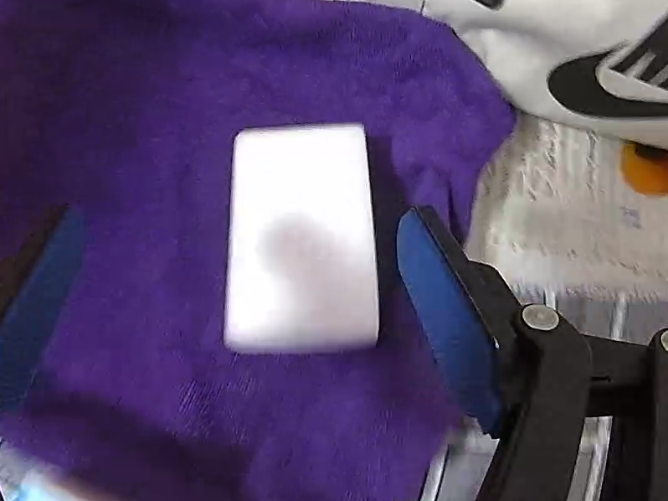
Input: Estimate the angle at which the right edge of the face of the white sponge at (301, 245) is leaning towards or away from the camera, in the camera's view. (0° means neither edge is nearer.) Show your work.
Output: Normal (right, down, forward): [-0.02, -0.27, -0.96]
Result: towards by 4 degrees
